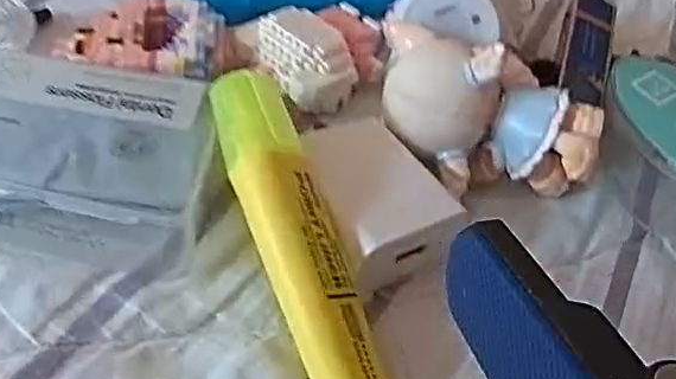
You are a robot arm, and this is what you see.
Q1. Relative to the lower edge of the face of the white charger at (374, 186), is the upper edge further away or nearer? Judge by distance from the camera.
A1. Further away

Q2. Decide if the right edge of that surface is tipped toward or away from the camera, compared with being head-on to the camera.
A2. Away from the camera

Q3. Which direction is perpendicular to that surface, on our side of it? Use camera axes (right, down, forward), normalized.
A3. (0.20, -0.70, -0.68)

